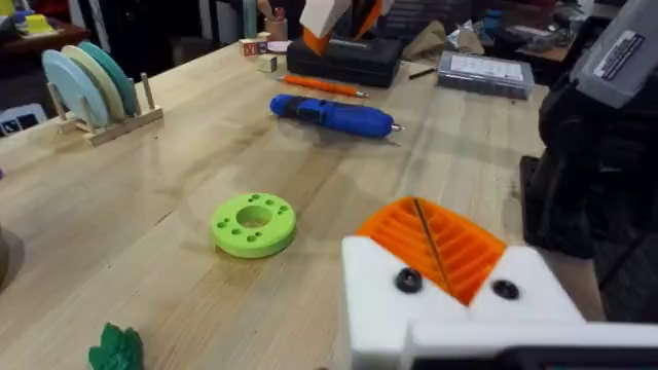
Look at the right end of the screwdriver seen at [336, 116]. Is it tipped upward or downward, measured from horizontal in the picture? downward
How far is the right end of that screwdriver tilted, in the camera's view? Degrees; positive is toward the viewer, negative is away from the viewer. 19
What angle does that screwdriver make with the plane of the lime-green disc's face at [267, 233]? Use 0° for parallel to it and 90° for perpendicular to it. 1 deg
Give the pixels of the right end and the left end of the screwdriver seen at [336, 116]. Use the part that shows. [402, 131] and [270, 101]
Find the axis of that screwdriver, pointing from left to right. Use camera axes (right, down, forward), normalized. (0.92, 0.26, -0.30)
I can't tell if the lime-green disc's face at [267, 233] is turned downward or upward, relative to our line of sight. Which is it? upward
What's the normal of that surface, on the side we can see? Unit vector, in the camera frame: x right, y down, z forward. (0.06, -0.81, -0.58)
